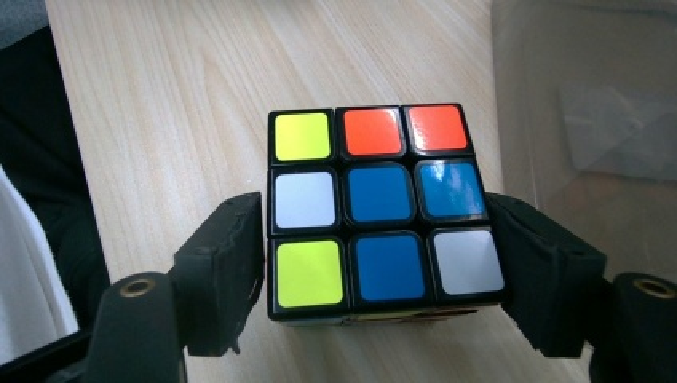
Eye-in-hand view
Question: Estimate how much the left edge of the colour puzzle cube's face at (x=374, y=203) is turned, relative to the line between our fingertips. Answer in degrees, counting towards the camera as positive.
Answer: 1

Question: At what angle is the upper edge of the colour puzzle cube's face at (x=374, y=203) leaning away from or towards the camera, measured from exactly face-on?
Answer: away by 21°

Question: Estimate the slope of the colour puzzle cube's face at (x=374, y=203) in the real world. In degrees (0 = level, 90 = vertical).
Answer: 1°

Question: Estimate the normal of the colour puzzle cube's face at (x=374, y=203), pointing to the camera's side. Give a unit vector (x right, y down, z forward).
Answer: [0.03, -0.38, -0.92]

